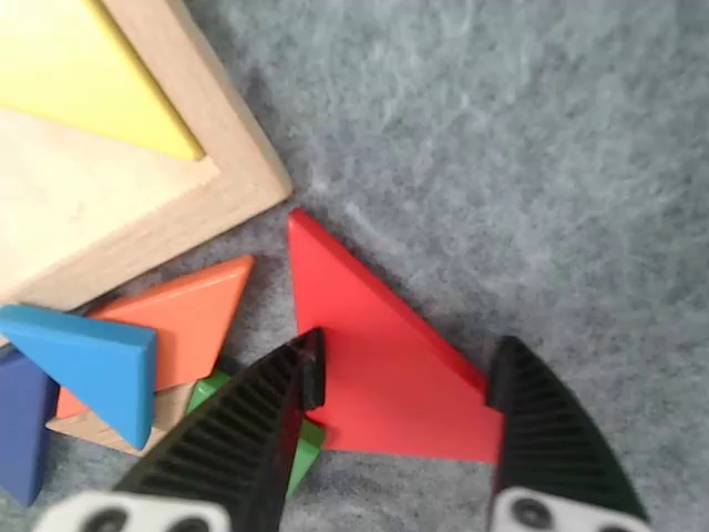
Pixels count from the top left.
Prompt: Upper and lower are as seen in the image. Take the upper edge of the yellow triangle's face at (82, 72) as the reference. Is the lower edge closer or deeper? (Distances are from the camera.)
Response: Deeper

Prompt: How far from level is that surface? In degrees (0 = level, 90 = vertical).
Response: 1 degree

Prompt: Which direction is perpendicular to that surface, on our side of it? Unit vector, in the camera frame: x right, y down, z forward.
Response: (-0.02, 0.46, -0.89)

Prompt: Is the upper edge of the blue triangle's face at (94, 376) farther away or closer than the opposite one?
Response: Closer

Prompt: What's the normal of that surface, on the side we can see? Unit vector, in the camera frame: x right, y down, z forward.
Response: (0.00, 0.49, -0.87)

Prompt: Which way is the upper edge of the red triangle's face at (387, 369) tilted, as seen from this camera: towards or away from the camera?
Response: Towards the camera

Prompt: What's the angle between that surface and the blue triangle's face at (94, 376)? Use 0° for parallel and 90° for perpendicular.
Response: 6 degrees

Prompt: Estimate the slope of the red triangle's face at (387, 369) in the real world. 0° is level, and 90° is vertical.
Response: 6 degrees

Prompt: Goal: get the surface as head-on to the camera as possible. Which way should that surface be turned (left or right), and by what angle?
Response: Turn it right by 4 degrees

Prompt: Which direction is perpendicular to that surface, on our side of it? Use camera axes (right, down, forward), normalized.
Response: (-0.11, 0.50, -0.86)

